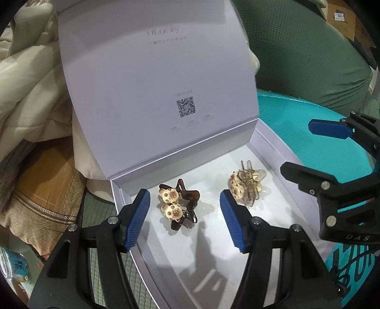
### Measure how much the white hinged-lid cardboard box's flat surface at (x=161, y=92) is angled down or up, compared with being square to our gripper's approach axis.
6 deg down

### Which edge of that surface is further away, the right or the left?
The right edge

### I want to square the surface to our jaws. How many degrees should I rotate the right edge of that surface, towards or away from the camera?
Turn it 20 deg towards the camera

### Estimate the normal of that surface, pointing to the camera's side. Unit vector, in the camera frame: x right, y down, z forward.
(0.38, 0.36, -0.85)

